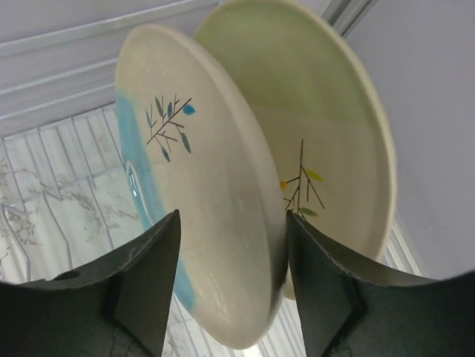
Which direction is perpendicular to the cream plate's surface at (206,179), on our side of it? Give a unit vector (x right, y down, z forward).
(-0.80, 0.28, -0.53)
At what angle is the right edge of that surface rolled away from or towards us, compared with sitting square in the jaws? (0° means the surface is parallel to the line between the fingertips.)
towards by 54 degrees
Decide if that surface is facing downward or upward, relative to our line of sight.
down
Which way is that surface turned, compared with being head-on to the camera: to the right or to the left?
left
